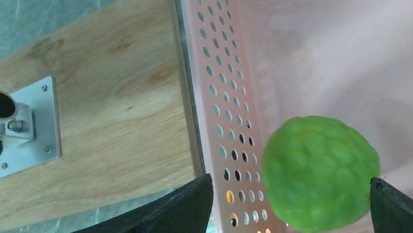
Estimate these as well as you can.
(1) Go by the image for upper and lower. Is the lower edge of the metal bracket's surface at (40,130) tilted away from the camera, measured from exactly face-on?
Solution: no
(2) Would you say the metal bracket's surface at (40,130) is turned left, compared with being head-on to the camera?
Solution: yes
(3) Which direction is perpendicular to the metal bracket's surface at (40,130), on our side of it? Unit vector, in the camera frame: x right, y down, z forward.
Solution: (-0.56, -0.17, -0.81)
